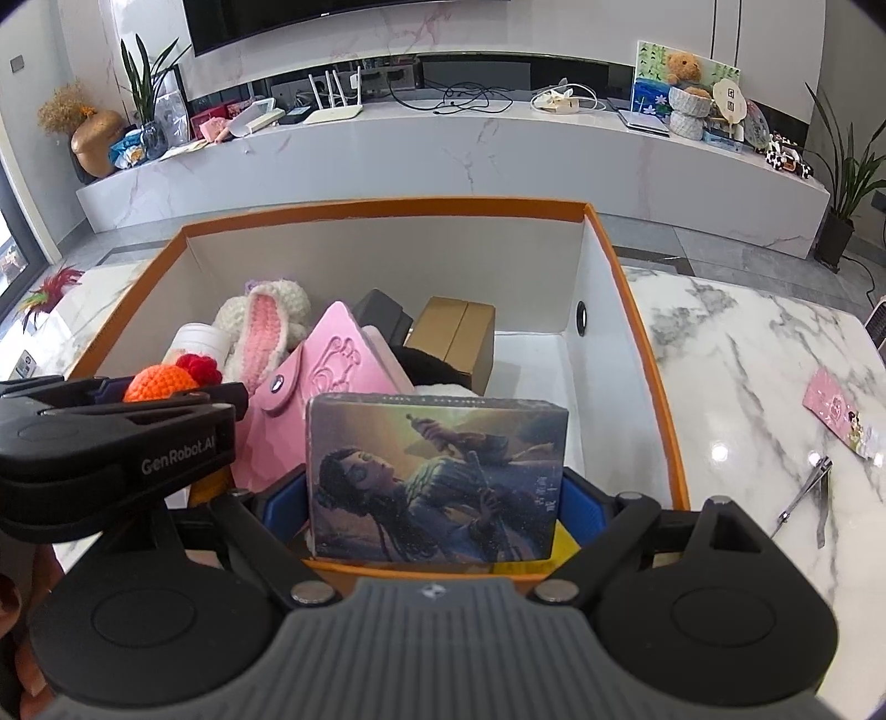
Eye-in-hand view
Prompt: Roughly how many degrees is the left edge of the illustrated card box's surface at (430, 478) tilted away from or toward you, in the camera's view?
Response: toward by 2°

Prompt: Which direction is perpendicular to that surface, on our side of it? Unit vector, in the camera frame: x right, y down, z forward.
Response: (0.07, -0.17, -0.98)

